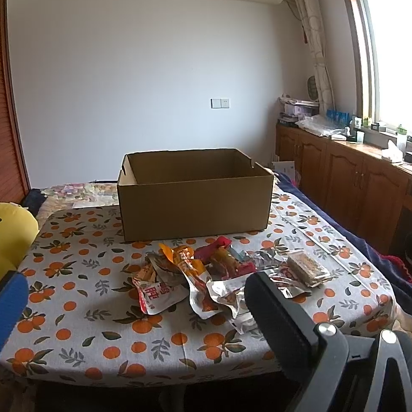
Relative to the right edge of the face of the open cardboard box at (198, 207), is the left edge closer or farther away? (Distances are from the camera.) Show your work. Normal (right, down, forward): x=0.23, y=0.46, z=-0.86
Result: closer
